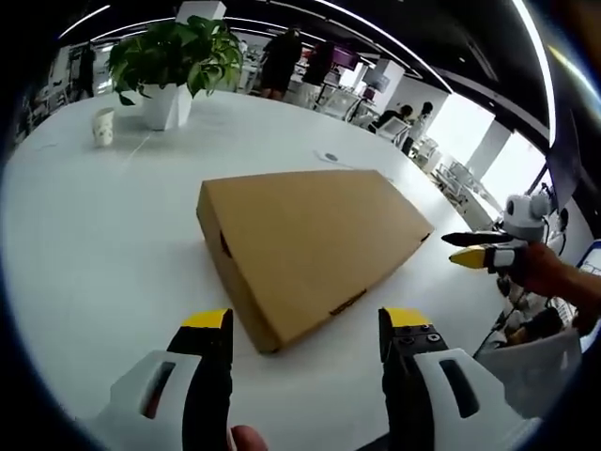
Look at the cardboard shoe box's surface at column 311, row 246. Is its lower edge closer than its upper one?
yes
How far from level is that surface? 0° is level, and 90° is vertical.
1 degree
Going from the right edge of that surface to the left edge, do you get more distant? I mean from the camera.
no
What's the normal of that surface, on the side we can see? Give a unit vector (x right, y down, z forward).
x=0.32, y=-0.65, z=-0.69
